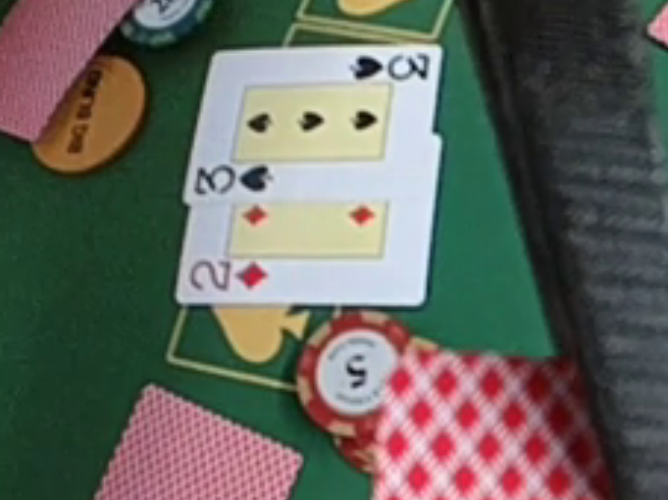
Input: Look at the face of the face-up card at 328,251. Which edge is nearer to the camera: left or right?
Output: right
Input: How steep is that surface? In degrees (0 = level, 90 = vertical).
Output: 0 degrees
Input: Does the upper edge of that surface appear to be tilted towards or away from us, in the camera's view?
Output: away
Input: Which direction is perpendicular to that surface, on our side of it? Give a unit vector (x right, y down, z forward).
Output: (-0.22, -0.37, -0.90)
